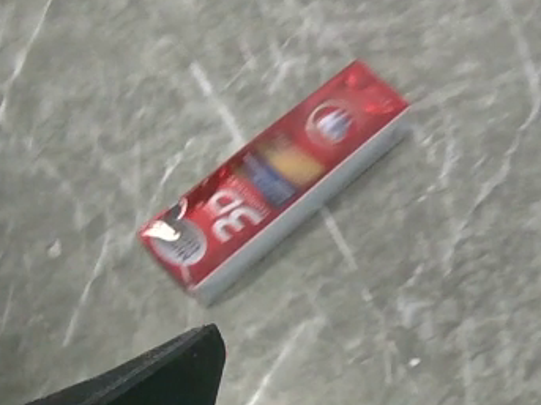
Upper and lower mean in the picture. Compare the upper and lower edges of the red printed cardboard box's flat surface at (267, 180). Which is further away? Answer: upper
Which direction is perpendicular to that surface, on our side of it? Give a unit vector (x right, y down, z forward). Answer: (-0.13, -0.38, -0.92)
